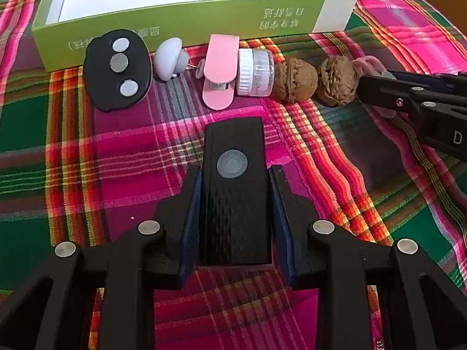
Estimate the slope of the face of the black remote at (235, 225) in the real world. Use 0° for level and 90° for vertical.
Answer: 19°
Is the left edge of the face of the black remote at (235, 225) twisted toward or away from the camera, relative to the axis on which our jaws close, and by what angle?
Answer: Away by 8°
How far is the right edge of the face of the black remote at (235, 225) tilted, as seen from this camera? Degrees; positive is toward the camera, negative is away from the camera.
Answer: 7
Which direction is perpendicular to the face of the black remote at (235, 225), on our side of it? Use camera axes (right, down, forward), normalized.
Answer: (-0.12, -0.24, -0.96)
